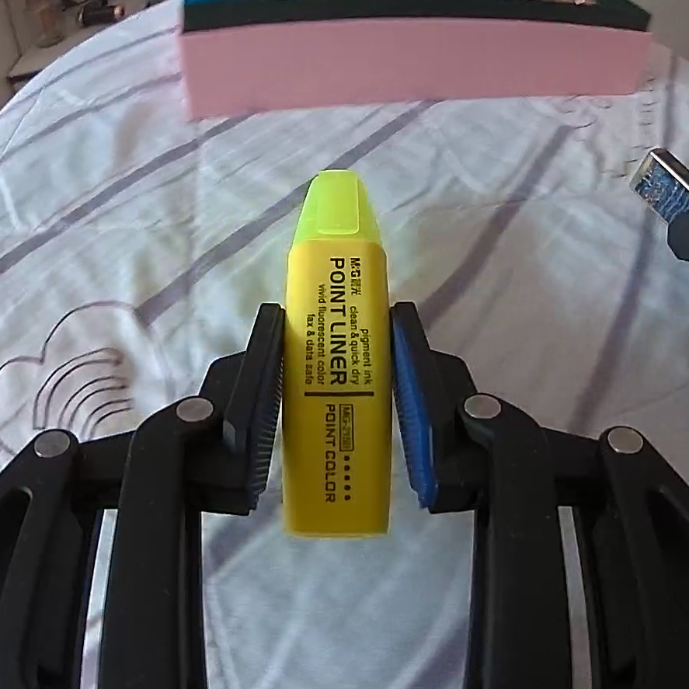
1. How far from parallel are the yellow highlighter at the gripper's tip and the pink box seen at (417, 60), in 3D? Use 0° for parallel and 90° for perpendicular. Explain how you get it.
Ends: lower (340, 537); upper (336, 170)
Axis, upper to lower (right, down, forward): [0.02, 0.96, -0.29]
Other ends: right (651, 63); left (181, 80)
Other axis, left to right: [0.98, -0.16, 0.13]
Result: 80 degrees.
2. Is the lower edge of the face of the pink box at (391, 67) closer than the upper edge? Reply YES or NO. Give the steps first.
Normal (right, down, forward): [0.20, 0.82, -0.53]
Result: NO
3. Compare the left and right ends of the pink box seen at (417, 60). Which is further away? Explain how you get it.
Ends: left (181, 80); right (651, 63)
Axis, right to left (right, down, forward): [-0.98, 0.16, -0.13]
Result: The right end.
